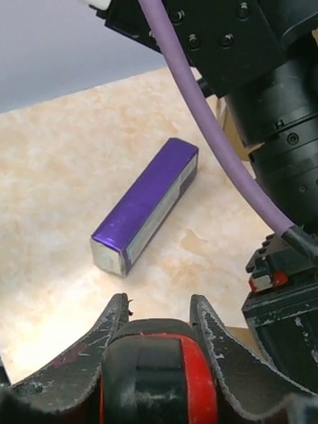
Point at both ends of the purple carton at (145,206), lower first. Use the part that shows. (102,269) and (189,142)
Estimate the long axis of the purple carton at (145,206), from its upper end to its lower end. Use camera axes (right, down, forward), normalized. [-0.46, 0.69, -0.56]
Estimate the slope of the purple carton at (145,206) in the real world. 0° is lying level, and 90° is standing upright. 1°
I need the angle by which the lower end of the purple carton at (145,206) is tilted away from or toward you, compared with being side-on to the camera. 35° toward
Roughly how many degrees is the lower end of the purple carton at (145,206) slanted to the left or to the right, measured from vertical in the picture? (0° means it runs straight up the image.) 35° left
